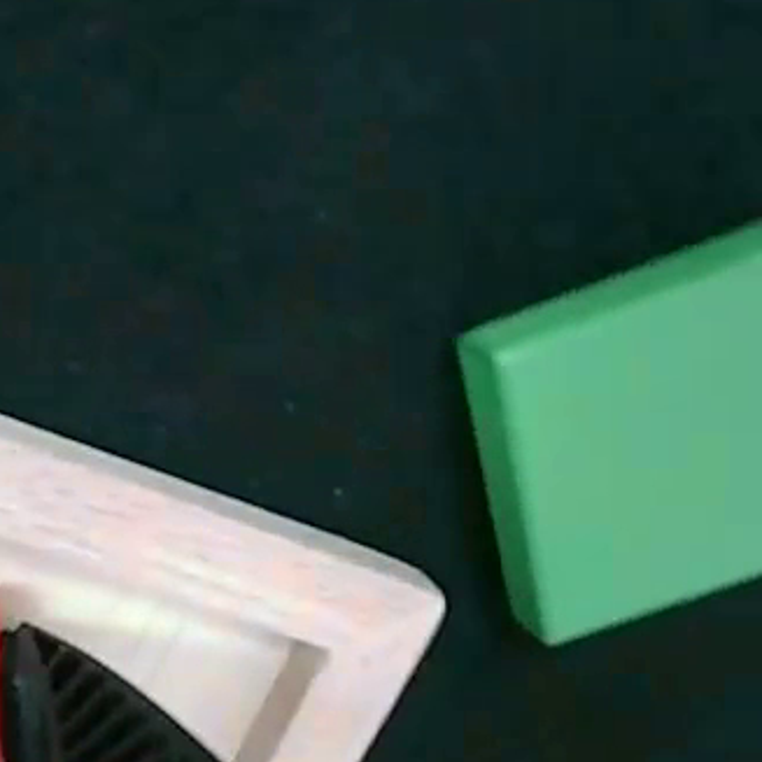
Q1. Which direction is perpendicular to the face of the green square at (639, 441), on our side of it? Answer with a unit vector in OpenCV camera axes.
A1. [0.37, 0.23, -0.90]

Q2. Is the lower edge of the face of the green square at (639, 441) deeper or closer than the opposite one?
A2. Deeper

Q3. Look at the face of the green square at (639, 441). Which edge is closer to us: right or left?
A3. Left

